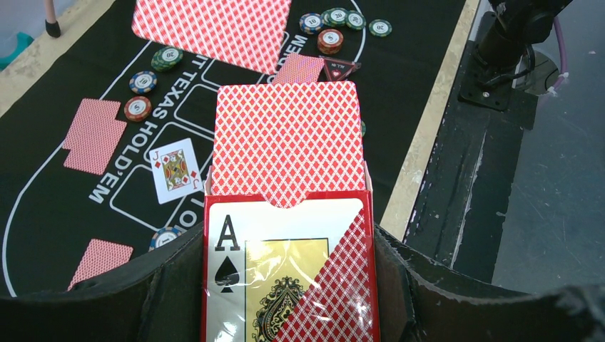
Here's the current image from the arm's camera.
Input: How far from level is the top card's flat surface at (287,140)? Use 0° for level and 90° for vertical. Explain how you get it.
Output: Normal (right, down, forward): x=-0.03, y=-0.38, z=-0.92
Up: x=-0.04, y=-0.39, z=-0.92
Result: 1°
